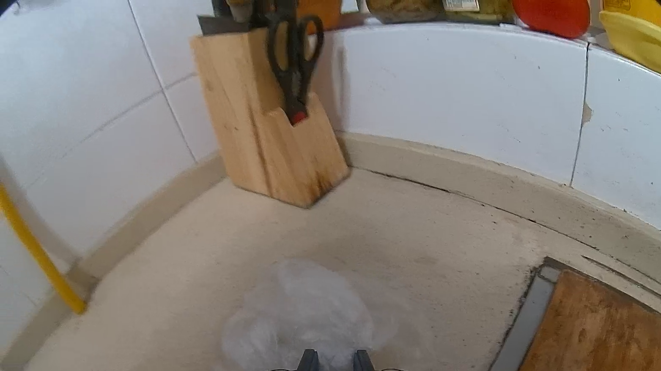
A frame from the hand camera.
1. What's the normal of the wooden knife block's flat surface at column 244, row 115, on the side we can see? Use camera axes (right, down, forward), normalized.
(-0.63, 0.51, -0.58)
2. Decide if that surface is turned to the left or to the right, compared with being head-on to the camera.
Left
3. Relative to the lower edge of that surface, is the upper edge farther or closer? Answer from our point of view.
Closer
